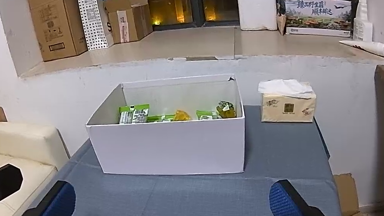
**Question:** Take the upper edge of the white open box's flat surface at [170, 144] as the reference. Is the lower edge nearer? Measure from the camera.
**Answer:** Nope

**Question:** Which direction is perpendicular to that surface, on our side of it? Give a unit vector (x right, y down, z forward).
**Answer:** x=-0.06, y=0.49, z=-0.87

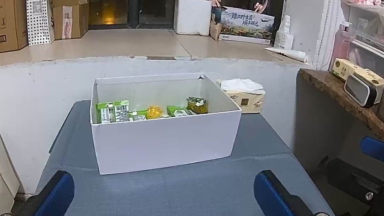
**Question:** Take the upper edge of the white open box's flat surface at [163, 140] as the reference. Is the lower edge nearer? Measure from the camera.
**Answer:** Nope

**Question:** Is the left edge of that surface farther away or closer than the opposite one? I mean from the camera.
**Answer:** Closer

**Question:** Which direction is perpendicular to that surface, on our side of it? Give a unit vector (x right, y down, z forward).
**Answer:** x=0.35, y=0.50, z=-0.79

